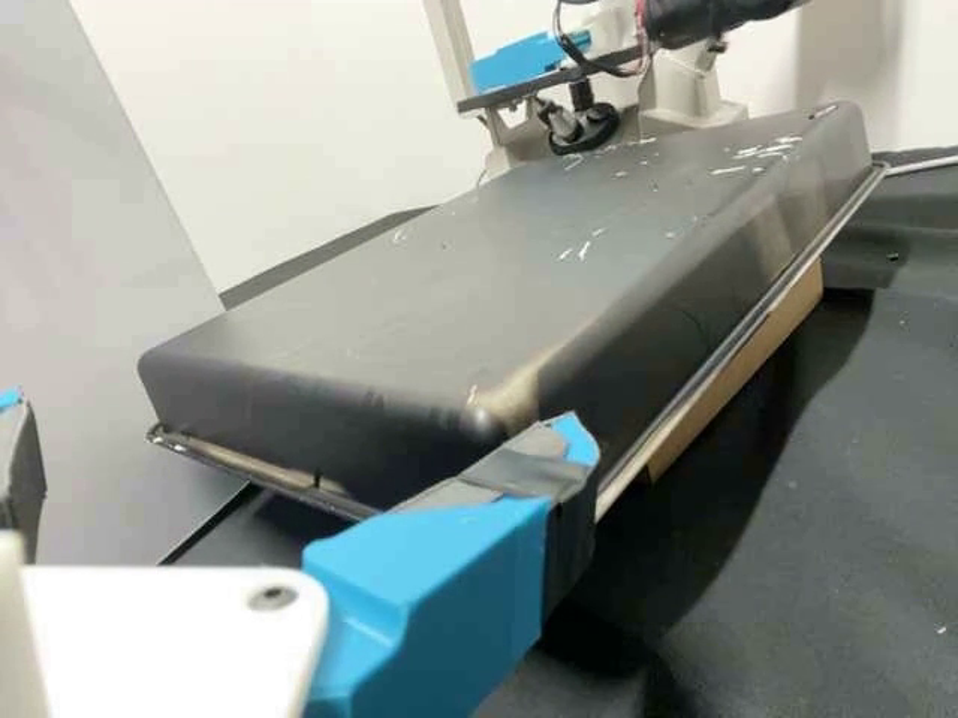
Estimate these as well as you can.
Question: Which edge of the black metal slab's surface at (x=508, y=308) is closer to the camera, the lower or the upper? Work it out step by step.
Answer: Normal (right, down, forward): (-0.29, -0.87, -0.39)
Result: the lower edge

